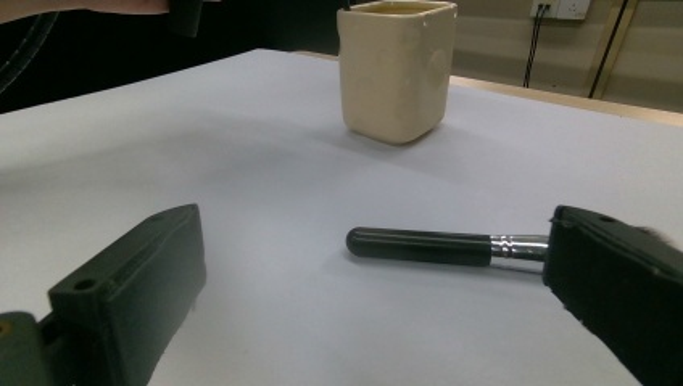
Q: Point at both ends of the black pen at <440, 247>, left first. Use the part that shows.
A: <346, 243> and <547, 252>
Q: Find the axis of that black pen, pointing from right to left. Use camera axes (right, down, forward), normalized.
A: (-0.98, -0.02, 0.20)
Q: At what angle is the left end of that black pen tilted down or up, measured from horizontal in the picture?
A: Up by 3 deg.
